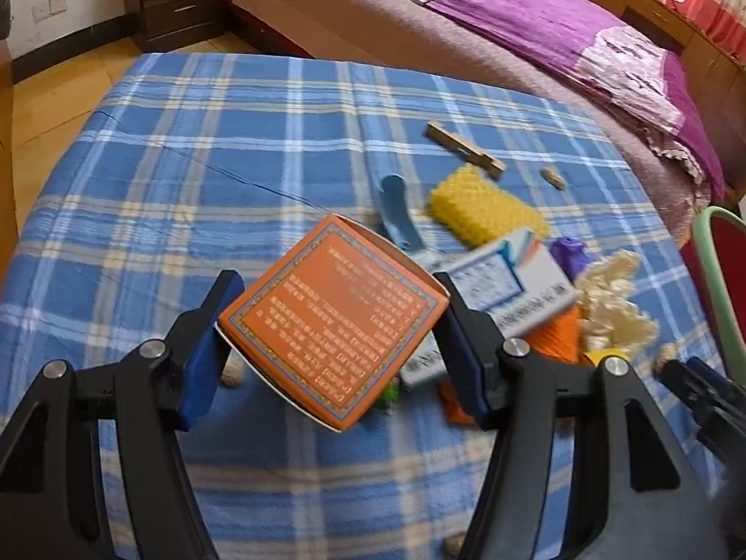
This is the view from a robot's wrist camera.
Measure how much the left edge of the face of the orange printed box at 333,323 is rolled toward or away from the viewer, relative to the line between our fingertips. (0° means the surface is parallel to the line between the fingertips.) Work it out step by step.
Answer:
Normal (right, down, forward): [0.17, -0.35, -0.92]
Line between the fingertips: [0.99, -0.01, 0.11]
Result: toward the viewer by 4°
